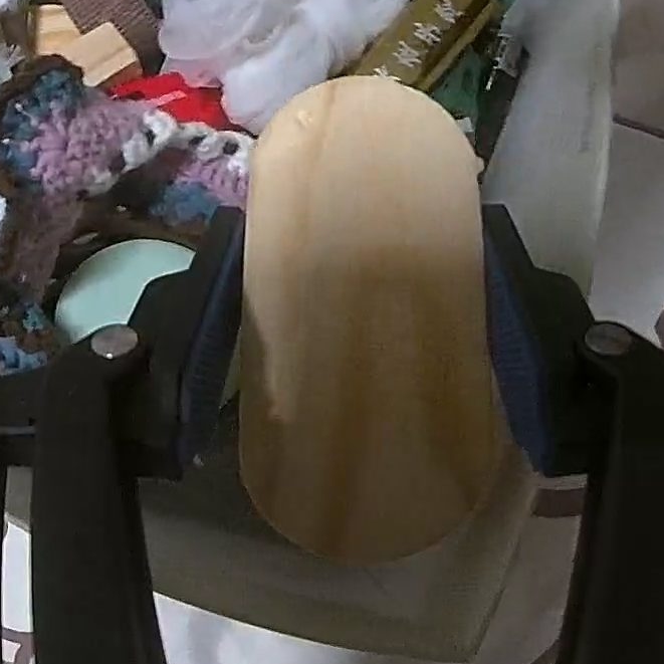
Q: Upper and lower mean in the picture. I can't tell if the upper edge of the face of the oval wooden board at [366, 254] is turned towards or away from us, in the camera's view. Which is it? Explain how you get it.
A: Normal (right, down, forward): [0.04, -0.20, -0.98]
Result: Away from us.
